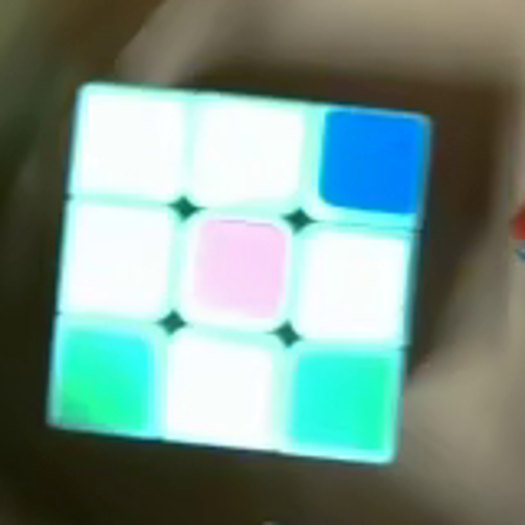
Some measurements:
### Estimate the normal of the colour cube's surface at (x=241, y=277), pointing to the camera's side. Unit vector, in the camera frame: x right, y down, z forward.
x=-0.01, y=0.03, z=-1.00

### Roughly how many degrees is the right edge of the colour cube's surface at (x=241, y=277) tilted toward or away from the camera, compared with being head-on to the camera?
Toward by 2 degrees

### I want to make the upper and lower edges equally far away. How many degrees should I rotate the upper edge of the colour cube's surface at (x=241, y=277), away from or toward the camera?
Turn it away from the camera by 2 degrees

